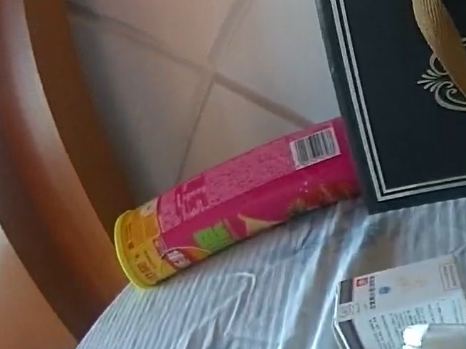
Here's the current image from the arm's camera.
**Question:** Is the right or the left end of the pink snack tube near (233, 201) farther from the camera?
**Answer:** Left

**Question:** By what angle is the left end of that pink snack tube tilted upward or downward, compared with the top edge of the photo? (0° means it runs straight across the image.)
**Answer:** Down by 27 degrees

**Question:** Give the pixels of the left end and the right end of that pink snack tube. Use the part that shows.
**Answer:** (121, 267) and (352, 150)

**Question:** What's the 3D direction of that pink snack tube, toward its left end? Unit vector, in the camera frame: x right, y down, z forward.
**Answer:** x=-0.90, y=0.39, z=0.21

